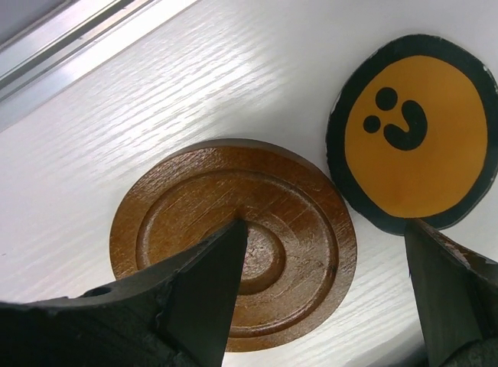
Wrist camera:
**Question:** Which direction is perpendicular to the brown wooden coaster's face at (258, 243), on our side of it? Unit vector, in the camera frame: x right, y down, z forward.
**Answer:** (-0.15, 0.32, -0.94)

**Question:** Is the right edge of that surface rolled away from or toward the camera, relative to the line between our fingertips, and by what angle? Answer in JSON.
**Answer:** {"direction": "away", "degrees": 4}

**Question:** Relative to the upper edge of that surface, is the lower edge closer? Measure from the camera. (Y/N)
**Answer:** N

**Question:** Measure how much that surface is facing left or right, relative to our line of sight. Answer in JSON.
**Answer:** {"direction": "left", "degrees": 7}

